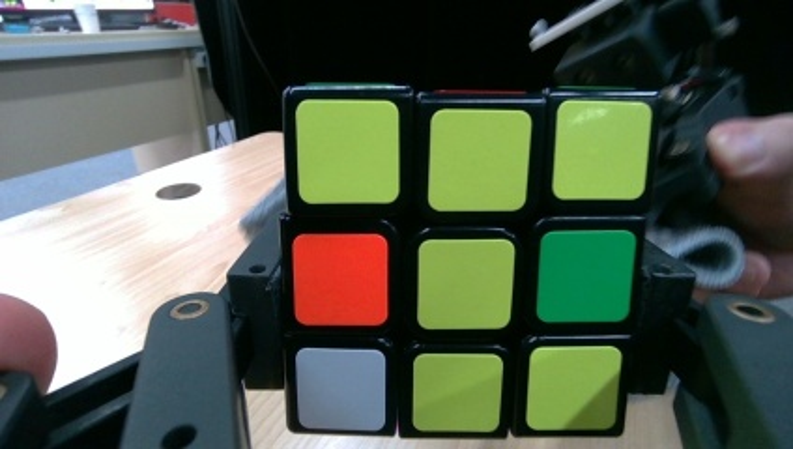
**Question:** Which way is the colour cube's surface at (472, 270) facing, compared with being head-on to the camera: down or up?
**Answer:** Down.

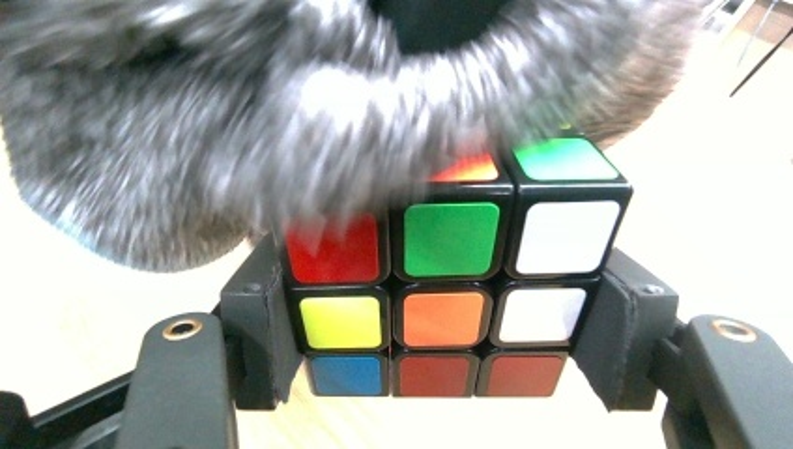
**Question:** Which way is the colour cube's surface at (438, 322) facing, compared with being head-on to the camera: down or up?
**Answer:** Down.

